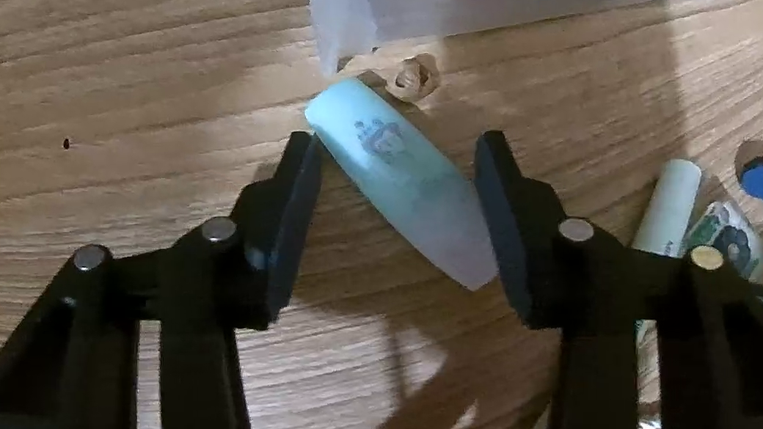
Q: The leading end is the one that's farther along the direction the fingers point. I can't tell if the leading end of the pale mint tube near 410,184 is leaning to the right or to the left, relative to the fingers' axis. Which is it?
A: Left.
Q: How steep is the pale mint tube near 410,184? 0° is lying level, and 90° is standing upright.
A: 4°.
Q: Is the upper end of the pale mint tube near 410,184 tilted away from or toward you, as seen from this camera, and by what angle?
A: Away by 2°.
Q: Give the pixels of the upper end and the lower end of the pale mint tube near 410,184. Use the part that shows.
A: 328,86 and 495,277
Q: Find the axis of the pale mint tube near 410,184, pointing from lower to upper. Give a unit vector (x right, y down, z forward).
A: (-0.64, -0.77, 0.02)
